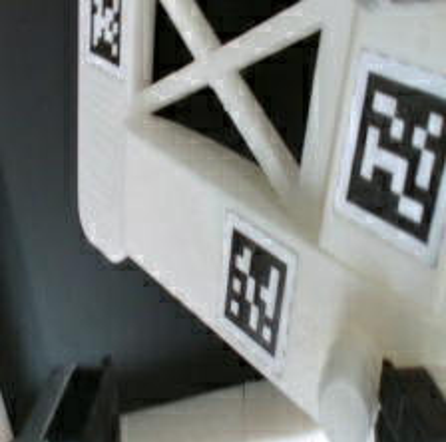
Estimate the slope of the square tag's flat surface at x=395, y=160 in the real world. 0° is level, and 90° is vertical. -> 31°
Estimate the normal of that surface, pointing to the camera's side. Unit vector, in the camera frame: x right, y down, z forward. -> [-0.49, 0.20, -0.85]
